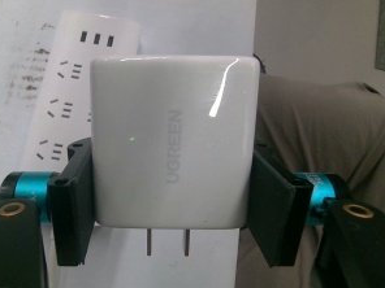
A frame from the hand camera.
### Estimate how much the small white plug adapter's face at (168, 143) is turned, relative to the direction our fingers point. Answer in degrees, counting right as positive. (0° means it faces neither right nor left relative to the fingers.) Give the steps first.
Normal (right, down, forward): [0.14, 0.17, -0.98]
Fingers: [-0.17, -0.26, 0.95]
Result: -2

